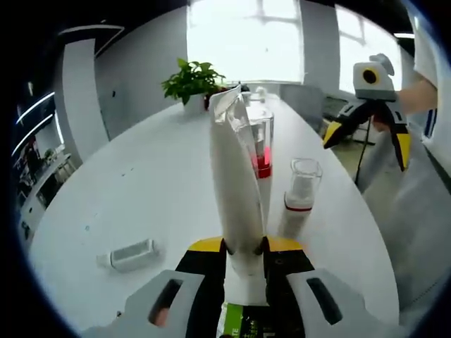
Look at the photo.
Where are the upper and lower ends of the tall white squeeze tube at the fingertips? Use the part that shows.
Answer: <225, 87> and <247, 275>
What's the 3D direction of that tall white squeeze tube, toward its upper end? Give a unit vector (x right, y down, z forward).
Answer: (-0.13, -0.94, -0.31)
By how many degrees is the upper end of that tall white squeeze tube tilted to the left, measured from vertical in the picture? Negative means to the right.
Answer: 7
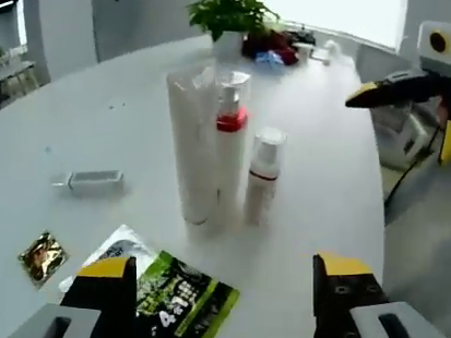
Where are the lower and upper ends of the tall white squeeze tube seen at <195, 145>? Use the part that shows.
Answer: <199, 224> and <193, 66>
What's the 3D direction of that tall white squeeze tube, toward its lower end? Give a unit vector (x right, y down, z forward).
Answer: (-0.04, 0.78, 0.62)
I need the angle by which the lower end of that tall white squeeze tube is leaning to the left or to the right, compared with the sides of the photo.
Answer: 2° right
